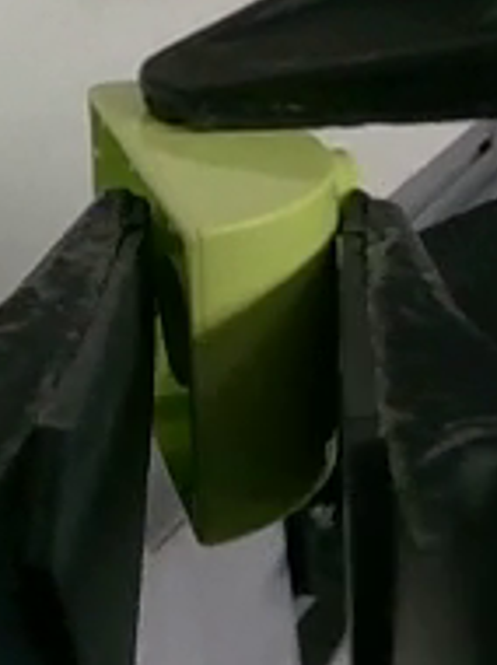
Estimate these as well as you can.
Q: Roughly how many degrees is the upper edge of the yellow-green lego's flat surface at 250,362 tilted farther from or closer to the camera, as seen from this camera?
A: 27° closer to the camera
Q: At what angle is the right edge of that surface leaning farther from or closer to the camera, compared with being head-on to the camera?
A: 28° farther from the camera
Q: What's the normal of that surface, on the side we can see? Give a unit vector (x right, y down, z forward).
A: x=0.42, y=0.40, z=-0.81
